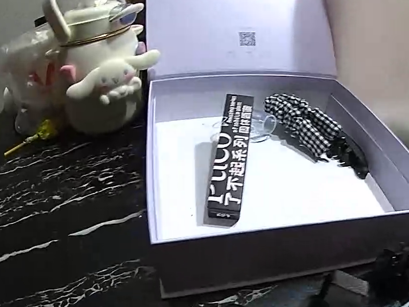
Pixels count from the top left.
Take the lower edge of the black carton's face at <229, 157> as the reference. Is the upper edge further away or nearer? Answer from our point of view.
Further away
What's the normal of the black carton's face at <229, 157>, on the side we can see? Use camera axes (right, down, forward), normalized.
x=-0.06, y=-0.54, z=-0.84
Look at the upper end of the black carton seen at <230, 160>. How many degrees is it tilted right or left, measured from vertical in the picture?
10° right
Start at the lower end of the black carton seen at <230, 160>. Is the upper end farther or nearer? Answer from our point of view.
Farther
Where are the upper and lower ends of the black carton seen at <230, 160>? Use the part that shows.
<242, 94> and <219, 226>
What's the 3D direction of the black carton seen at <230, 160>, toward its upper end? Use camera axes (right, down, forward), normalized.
x=0.17, y=-0.83, z=0.52
